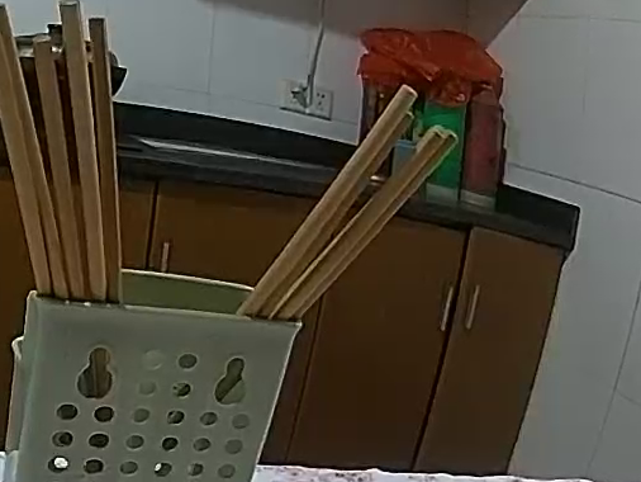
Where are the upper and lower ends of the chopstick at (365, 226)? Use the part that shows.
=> (448, 129) and (278, 321)
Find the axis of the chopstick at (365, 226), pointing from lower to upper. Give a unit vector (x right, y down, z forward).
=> [0.66, -0.71, -0.25]
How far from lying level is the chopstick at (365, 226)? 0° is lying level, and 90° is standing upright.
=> 59°.
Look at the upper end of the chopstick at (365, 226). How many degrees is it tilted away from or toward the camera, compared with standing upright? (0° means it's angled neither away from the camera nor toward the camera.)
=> 8° toward.
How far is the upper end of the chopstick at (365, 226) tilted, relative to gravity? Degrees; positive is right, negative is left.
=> 30
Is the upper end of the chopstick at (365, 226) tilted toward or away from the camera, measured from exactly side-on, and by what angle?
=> 12° toward.
